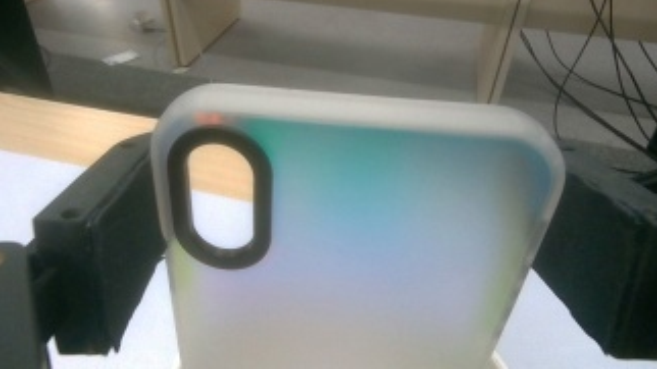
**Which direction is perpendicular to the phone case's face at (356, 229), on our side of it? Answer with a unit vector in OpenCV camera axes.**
[0.00, 0.57, -0.82]

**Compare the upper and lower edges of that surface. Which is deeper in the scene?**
Lower.

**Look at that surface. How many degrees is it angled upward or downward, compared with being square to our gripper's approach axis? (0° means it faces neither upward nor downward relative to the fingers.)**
9 degrees down.

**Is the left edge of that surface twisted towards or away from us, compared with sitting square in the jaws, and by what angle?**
3 degrees away.

